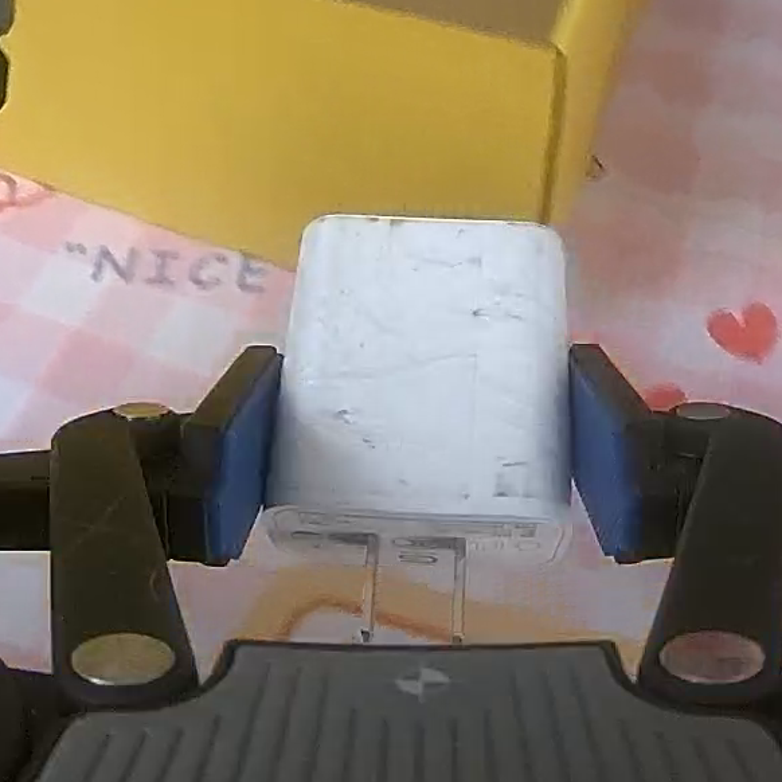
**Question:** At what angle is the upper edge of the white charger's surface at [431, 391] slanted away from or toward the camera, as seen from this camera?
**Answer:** 27° away

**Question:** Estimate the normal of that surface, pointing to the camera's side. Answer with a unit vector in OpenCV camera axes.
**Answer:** x=-0.03, y=-0.45, z=-0.89

